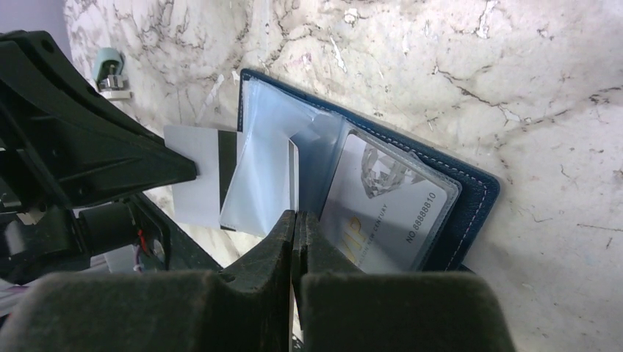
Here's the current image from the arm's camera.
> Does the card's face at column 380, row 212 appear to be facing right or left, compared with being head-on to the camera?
Left
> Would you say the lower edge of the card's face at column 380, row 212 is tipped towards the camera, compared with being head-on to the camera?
No
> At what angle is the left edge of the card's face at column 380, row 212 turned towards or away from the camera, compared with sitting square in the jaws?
Away by 46°
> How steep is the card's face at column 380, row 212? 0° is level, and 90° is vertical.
2°
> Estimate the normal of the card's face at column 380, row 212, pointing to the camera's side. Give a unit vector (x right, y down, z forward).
x=-0.71, y=0.18, z=-0.68
